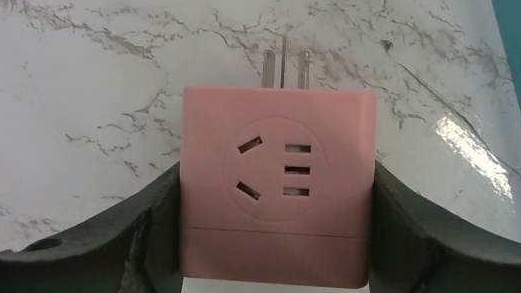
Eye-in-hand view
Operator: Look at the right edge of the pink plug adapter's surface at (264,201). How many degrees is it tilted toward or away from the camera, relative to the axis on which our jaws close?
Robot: Toward the camera by 4°
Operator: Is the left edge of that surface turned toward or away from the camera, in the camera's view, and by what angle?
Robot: Away from the camera by 6°
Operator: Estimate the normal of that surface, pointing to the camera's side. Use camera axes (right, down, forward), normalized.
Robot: [-0.12, 0.06, -0.99]
